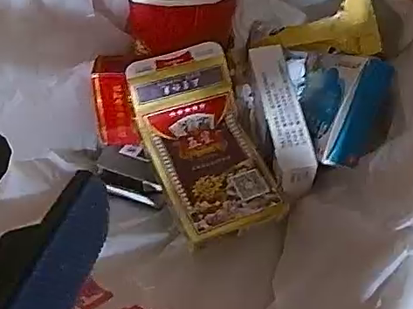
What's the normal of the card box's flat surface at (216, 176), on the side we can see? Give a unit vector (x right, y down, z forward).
[0.09, -0.56, -0.82]
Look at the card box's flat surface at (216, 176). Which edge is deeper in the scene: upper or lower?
Upper.
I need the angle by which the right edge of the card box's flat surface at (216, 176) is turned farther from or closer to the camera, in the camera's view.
7° farther.
